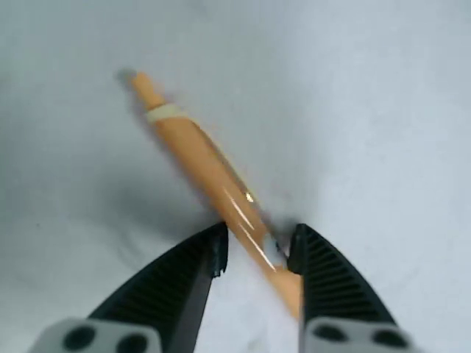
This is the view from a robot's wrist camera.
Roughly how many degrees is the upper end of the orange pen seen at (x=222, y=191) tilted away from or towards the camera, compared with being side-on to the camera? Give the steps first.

Ends: upper (x=138, y=73); lower (x=307, y=310)
Axis, lower to upper (right, down, forward): (-0.55, -0.80, -0.22)
Result: 16° towards

